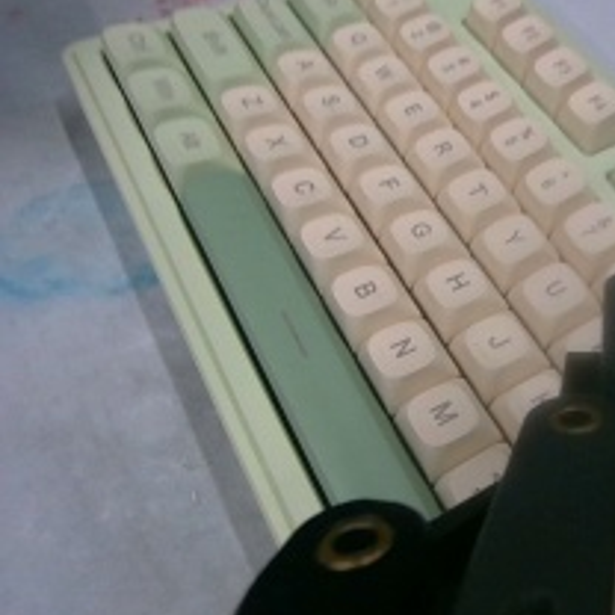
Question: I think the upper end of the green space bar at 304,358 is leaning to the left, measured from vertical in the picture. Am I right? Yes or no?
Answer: Yes.

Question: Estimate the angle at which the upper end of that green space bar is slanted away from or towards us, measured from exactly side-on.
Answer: 37 degrees away.

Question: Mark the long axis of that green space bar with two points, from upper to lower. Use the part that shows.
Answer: 199,168 and 402,533

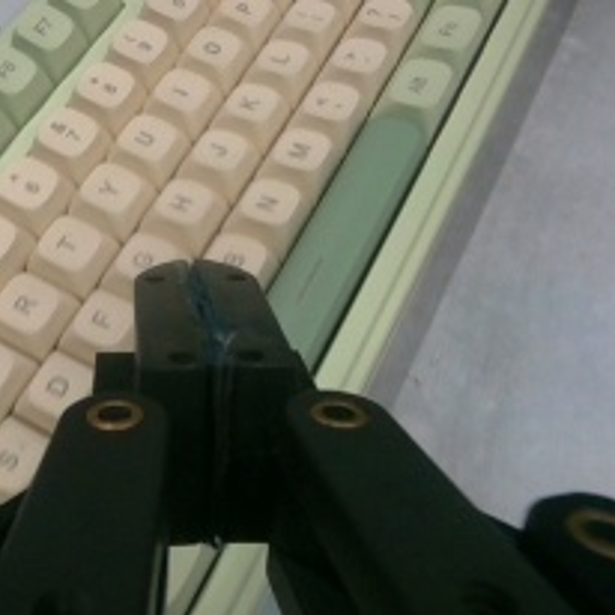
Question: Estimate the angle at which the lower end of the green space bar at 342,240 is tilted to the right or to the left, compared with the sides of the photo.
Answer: 27 degrees left.

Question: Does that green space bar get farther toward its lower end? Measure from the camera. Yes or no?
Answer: No.

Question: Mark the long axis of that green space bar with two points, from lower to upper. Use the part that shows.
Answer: 284,352 and 406,115

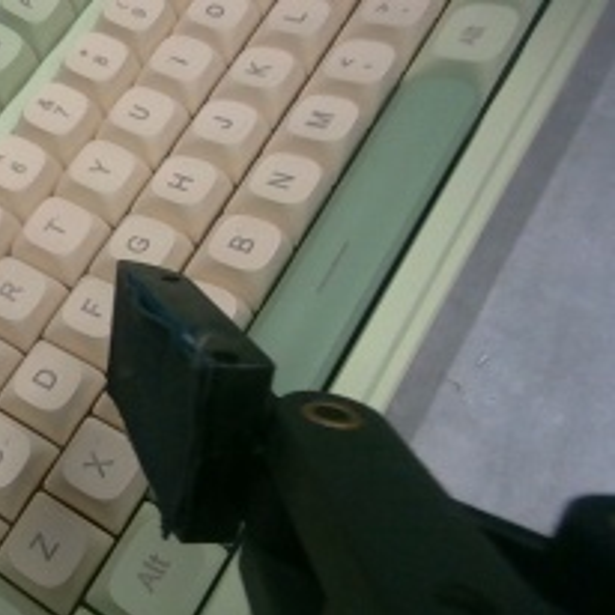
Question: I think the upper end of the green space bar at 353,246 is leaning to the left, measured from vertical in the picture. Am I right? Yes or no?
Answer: No.

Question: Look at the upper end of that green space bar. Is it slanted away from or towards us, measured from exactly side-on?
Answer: Away.

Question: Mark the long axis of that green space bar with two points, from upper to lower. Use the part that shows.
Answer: 455,77 and 268,387

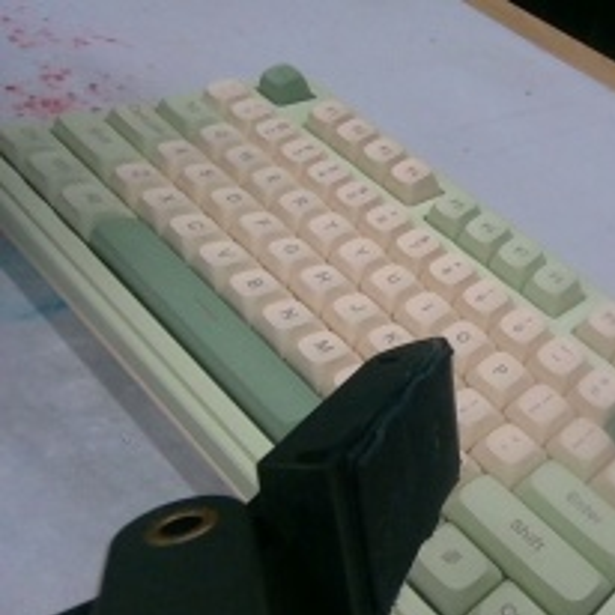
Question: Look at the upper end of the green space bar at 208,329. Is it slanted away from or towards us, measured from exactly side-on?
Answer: Away.

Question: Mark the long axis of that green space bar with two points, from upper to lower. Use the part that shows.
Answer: 102,220 and 299,422

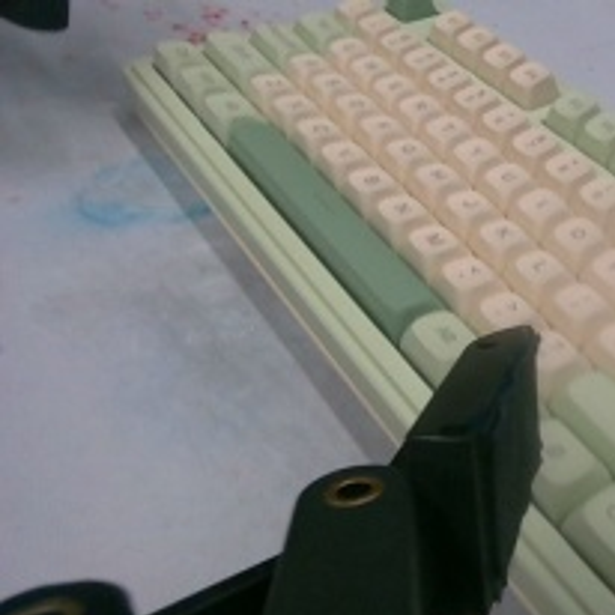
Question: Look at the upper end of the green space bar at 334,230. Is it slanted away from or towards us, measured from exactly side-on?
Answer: Away.

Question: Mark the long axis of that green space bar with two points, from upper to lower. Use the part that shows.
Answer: 236,121 and 419,324

